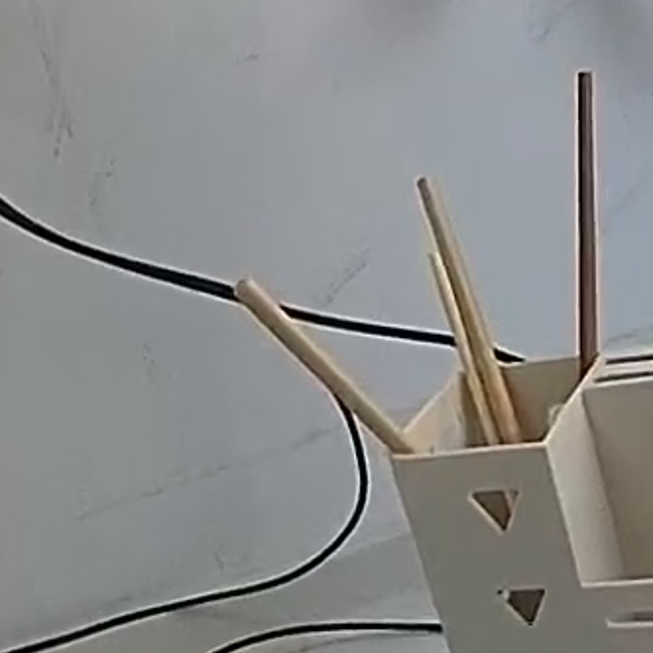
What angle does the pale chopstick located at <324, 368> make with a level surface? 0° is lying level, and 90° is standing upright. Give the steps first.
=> Ends: upper <238, 280>; lower <411, 455>
Axis, lower to upper (right, down, forward): x=-0.62, y=-0.65, z=-0.44
Up: x=-0.29, y=-0.93, z=-0.24
Result: 62°
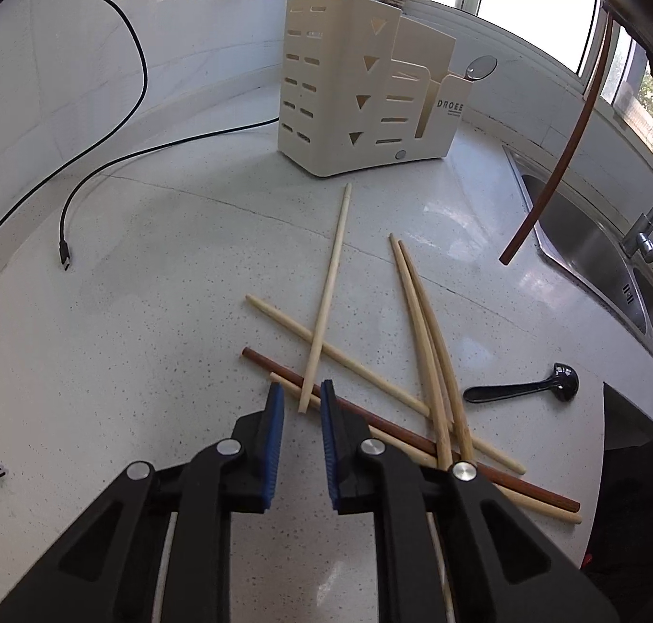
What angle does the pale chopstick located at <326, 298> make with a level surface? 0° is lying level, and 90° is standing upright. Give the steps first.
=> Ends: upper <349, 183>; lower <301, 412>
Axis, lower to upper (right, down, forward): x=0.16, y=-0.80, z=0.57
Up: x=0.15, y=-0.54, z=-0.83
Result: 1°
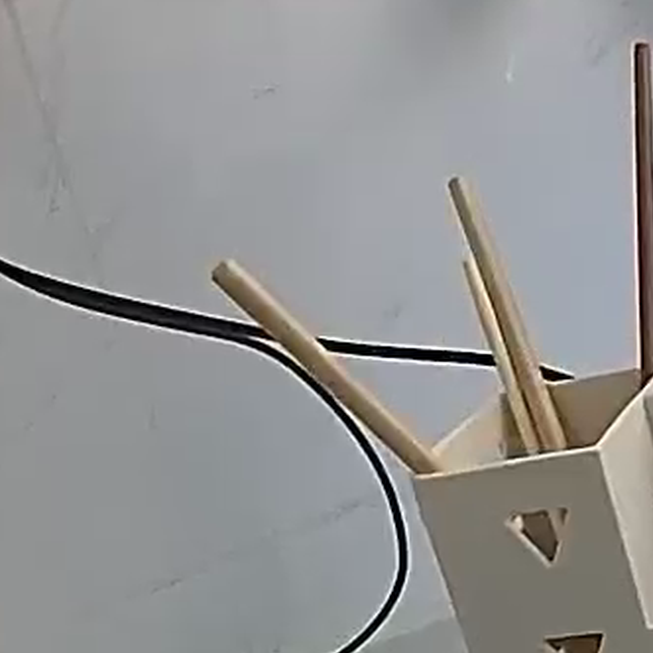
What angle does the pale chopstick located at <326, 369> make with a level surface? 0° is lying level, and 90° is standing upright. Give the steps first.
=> Ends: right <435, 475>; left <217, 263>
Axis, left to right (right, down, forward): x=0.66, y=0.67, z=0.34
Up: x=-0.33, y=-0.94, z=-0.11
Result: 62°
